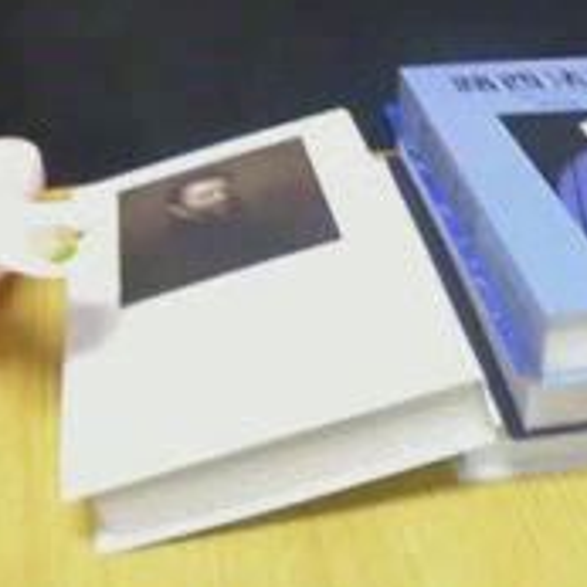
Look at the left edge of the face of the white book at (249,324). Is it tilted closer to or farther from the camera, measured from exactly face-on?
farther
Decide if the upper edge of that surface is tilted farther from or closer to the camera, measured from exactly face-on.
farther
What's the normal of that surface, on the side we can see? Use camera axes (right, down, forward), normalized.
x=-0.27, y=-0.77, z=-0.57
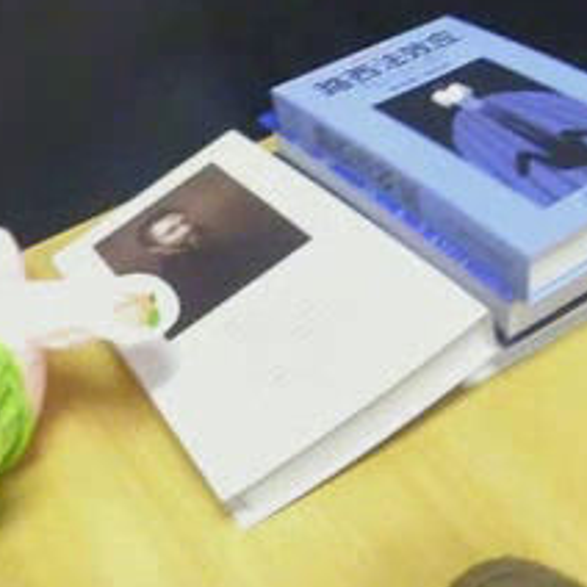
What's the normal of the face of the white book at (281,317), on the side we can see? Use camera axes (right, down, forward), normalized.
x=-0.32, y=-0.63, z=-0.71
